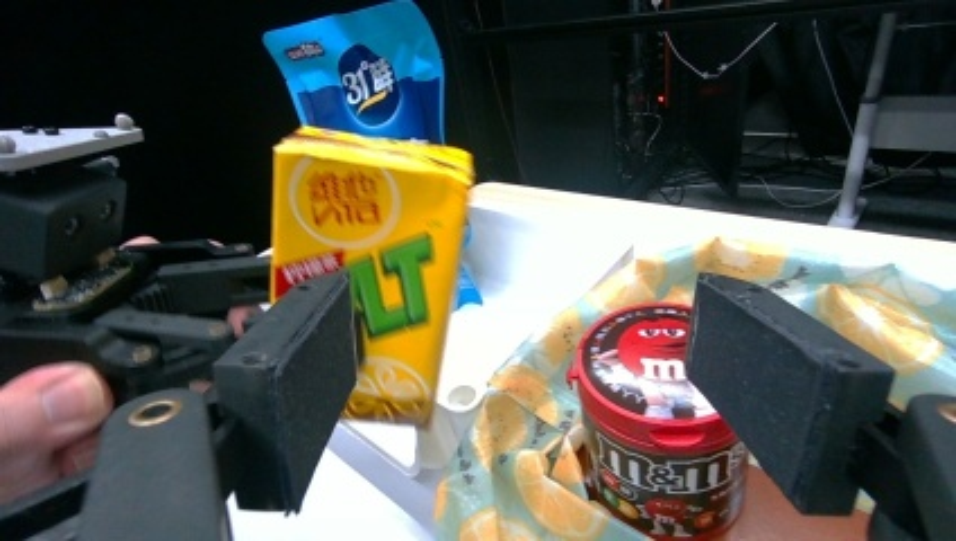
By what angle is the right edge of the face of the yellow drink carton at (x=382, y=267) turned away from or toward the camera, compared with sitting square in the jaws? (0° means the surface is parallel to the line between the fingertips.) toward by 2 degrees
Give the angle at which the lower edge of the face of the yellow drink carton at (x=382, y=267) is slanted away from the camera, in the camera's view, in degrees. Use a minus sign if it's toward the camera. 18
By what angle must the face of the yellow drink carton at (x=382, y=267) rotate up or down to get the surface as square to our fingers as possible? 0 degrees
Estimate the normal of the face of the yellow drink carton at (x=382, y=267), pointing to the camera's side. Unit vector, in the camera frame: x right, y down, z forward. [-0.02, 0.32, -0.95]
